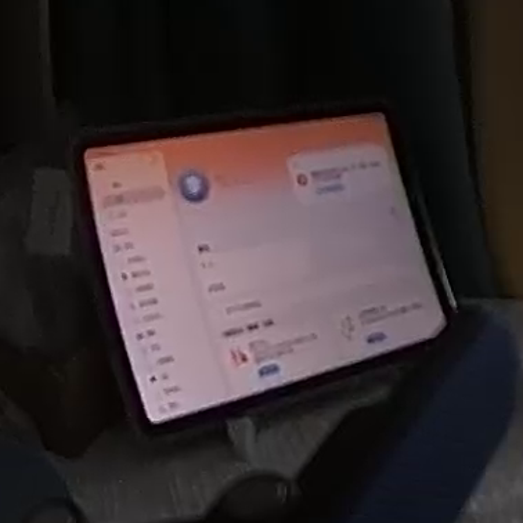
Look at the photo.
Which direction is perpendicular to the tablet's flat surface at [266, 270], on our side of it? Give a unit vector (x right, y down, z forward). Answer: [0.30, -0.17, -0.94]
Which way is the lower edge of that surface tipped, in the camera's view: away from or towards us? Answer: towards
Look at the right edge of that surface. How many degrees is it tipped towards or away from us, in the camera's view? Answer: 18 degrees away
